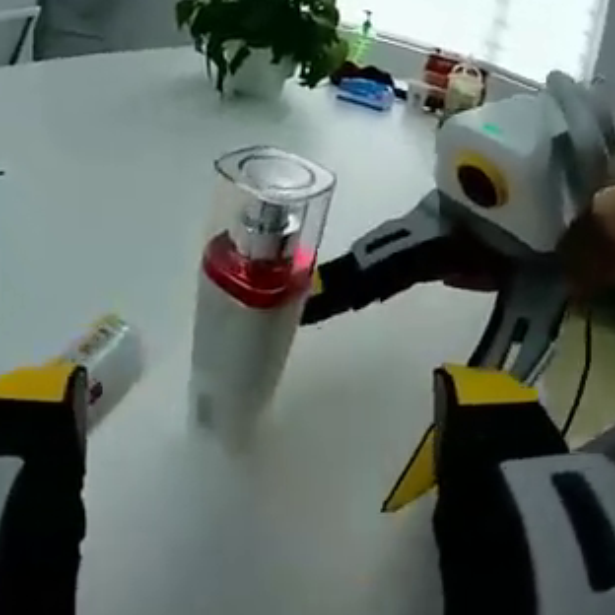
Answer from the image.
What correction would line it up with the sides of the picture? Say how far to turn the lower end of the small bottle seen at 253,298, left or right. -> Turn it right by 13°
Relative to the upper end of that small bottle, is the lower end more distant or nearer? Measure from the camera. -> More distant
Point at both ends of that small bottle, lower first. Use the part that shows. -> 218,443 and 287,151
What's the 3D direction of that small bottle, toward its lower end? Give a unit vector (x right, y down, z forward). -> x=-0.25, y=0.78, z=0.57
